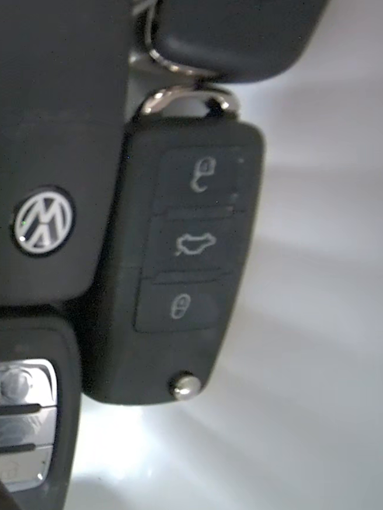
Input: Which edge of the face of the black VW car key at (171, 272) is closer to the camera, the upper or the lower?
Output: upper
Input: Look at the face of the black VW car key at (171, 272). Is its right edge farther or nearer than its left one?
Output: farther
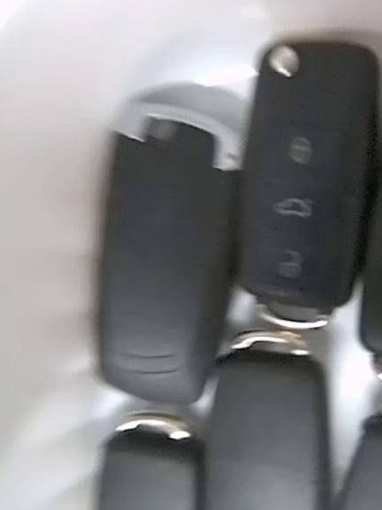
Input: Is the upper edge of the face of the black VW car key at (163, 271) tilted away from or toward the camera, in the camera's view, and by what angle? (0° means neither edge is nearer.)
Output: toward by 4 degrees
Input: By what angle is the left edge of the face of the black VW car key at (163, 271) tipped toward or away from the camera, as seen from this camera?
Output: away by 22 degrees
